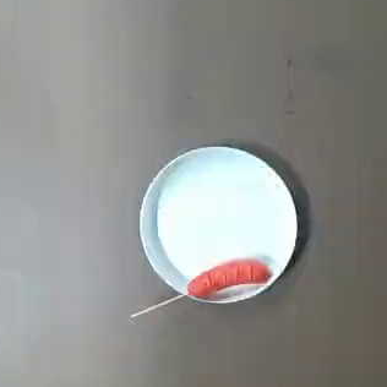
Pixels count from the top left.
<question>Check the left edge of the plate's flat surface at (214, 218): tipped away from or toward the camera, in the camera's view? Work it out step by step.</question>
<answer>Normal (right, down, forward): (-0.20, 0.09, -0.98)
Result: away</answer>
